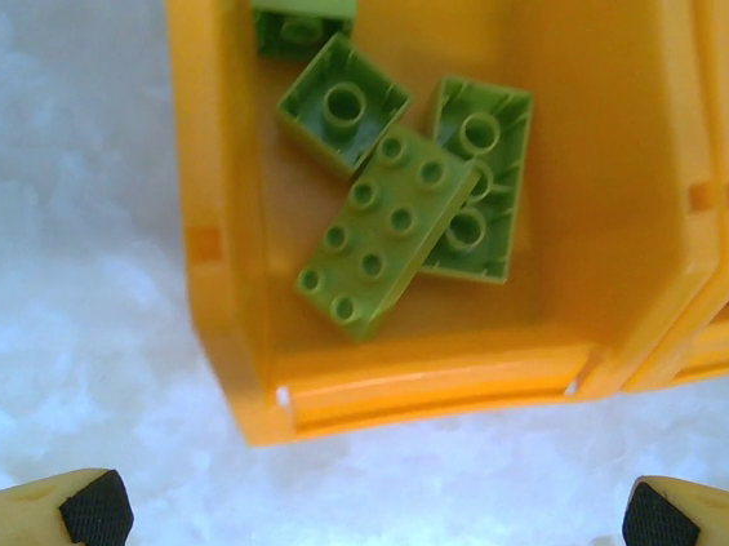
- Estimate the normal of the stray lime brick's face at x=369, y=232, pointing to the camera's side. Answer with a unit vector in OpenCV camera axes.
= (-0.33, -0.10, -0.94)
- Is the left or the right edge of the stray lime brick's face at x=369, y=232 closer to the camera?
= right
